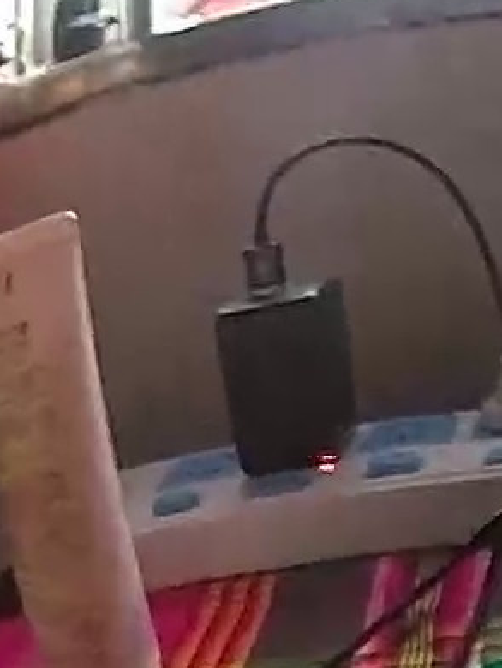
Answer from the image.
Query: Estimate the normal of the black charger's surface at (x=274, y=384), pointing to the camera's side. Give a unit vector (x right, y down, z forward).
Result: x=-0.13, y=0.22, z=-0.97
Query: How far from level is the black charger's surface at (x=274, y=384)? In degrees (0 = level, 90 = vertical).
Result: 90 degrees
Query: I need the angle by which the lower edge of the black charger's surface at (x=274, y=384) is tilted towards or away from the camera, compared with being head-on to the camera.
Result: 15 degrees away from the camera
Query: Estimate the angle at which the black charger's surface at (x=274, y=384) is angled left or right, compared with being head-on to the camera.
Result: 6 degrees left
